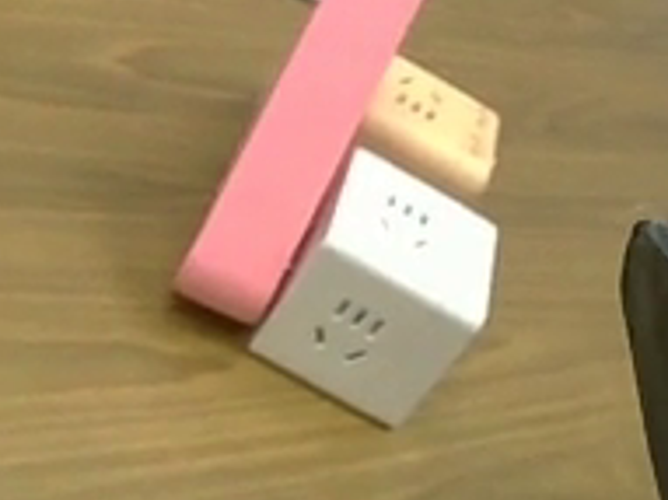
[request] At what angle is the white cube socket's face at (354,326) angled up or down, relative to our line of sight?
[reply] Down by 39 degrees.
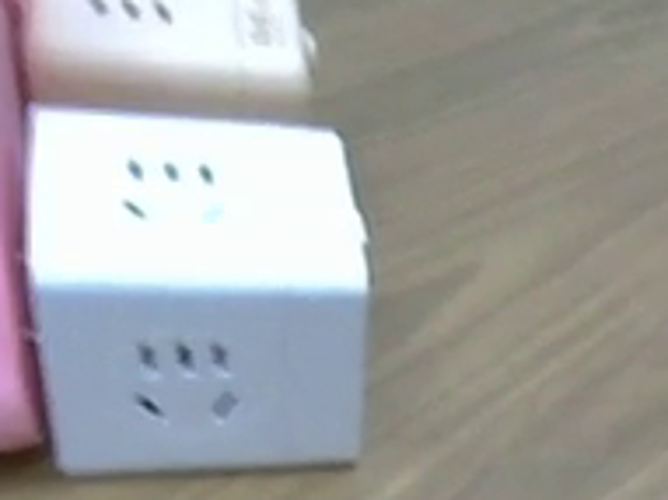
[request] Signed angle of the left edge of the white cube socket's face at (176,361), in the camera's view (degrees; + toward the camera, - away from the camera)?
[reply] 4
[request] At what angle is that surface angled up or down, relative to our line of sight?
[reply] Down by 40 degrees.
